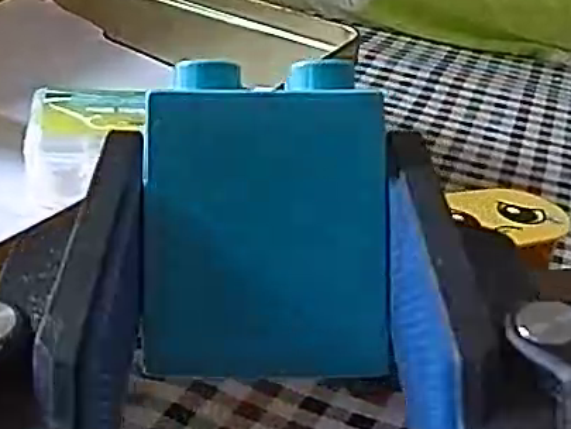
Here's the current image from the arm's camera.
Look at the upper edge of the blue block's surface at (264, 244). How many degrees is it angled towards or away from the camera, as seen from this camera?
Towards the camera by 6°.
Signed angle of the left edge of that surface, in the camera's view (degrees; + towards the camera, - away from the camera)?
-1
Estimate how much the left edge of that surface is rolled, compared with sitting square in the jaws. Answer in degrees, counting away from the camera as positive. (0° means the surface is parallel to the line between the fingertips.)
2
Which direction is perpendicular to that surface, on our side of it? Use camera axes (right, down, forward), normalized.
x=0.01, y=0.07, z=-1.00
